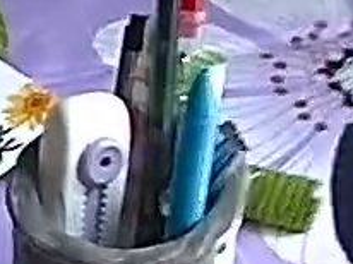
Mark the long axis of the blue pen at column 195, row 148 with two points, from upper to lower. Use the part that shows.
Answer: column 210, row 57 and column 178, row 237
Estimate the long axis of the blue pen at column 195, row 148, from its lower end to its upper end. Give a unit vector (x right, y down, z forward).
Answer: (0.13, -0.89, -0.45)
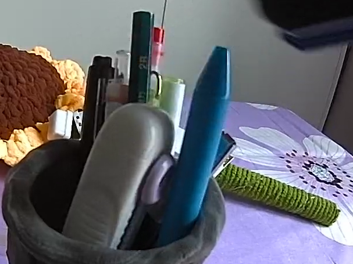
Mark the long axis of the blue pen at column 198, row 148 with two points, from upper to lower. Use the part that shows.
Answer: column 222, row 47 and column 171, row 250
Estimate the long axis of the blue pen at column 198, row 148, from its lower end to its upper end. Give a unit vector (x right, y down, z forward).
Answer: (0.22, -0.95, -0.23)
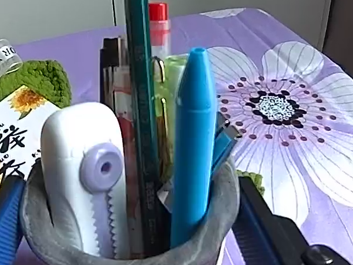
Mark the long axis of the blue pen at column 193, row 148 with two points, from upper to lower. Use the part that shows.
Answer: column 200, row 47 and column 184, row 248
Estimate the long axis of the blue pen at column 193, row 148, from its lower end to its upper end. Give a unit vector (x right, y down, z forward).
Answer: (0.03, -0.84, -0.54)
